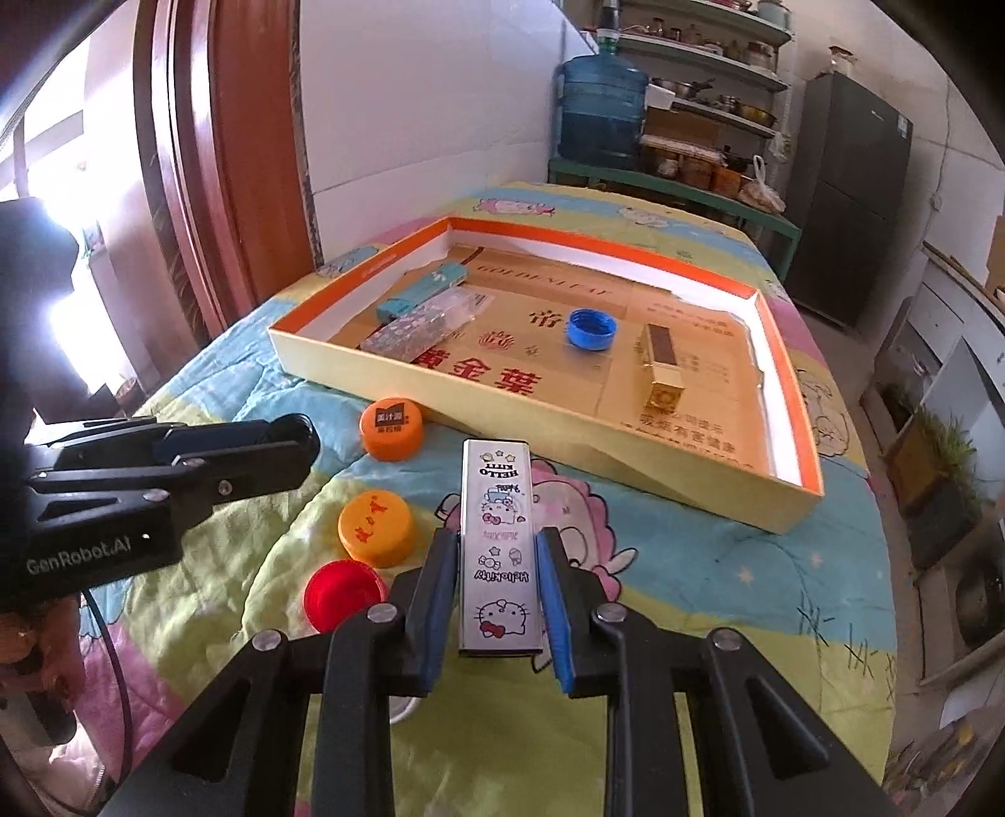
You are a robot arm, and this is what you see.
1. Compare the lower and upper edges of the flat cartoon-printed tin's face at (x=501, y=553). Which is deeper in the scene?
the upper edge
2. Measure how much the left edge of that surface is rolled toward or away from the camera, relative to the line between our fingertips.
toward the camera by 3°
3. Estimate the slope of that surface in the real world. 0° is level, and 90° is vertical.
2°
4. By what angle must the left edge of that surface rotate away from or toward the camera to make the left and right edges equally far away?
turn it away from the camera by 4°
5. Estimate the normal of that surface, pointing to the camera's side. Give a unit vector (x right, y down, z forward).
(0.06, -0.70, -0.71)
